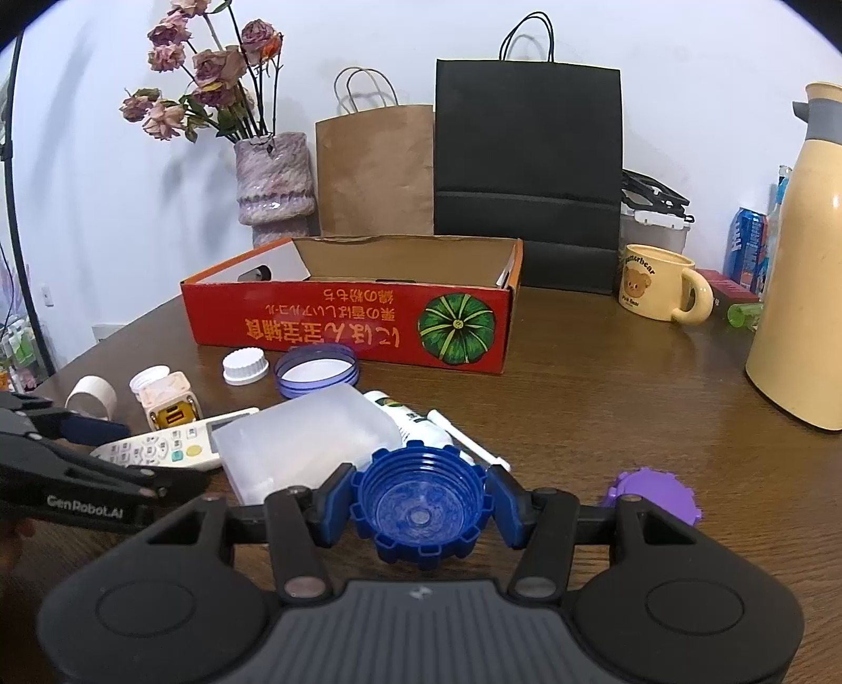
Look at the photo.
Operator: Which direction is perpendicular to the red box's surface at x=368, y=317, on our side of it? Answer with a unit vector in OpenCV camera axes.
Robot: (-0.26, 0.46, -0.85)
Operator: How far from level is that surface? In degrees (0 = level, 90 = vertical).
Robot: 87°
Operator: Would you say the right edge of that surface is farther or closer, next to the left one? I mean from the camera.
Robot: closer
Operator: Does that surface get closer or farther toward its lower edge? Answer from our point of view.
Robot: farther
